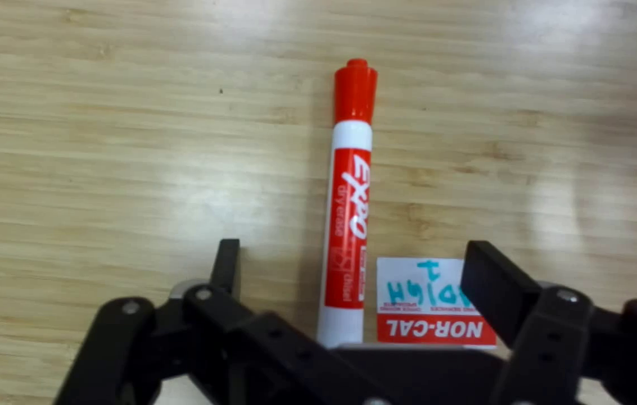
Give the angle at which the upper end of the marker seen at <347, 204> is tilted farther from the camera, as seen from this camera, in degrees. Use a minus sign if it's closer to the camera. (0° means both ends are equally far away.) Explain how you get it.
Ends: upper <358, 59>; lower <337, 348>
Axis, lower to upper (right, down, forward): x=0.08, y=-0.99, z=0.15
Result: 9

